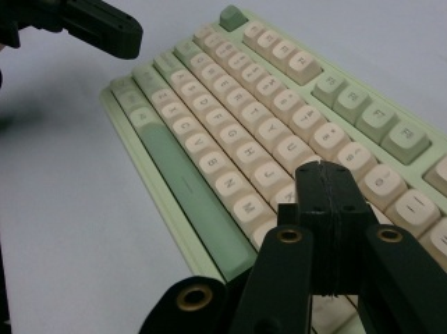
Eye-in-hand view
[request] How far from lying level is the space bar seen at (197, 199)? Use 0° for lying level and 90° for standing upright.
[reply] 0°
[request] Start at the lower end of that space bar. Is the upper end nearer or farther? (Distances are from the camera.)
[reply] farther
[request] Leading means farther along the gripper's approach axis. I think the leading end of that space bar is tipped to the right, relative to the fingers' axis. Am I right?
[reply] nope
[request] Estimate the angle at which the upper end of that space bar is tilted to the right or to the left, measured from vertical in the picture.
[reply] 33° left
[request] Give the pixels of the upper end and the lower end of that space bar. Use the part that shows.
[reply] (149, 124) and (244, 271)
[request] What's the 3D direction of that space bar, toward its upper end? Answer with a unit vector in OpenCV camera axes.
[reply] (-0.46, -0.61, 0.64)
